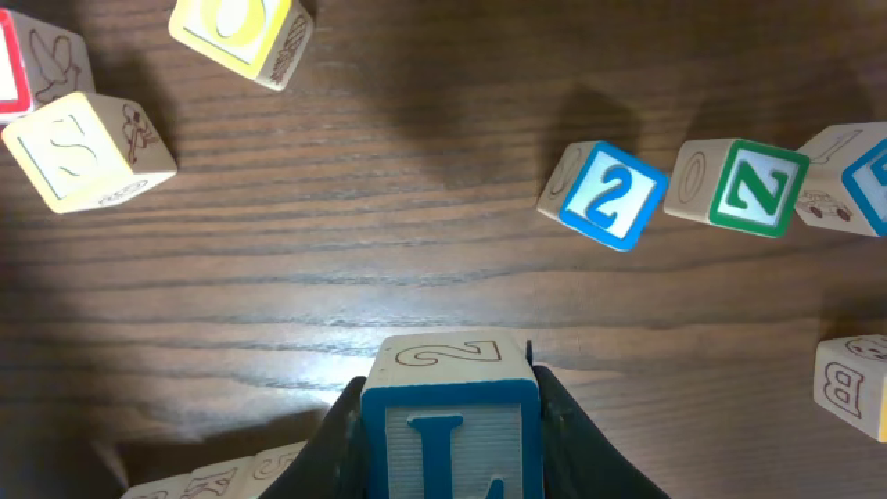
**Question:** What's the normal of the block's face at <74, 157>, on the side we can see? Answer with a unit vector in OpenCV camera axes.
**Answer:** x=0.07, y=0.19, z=-0.98

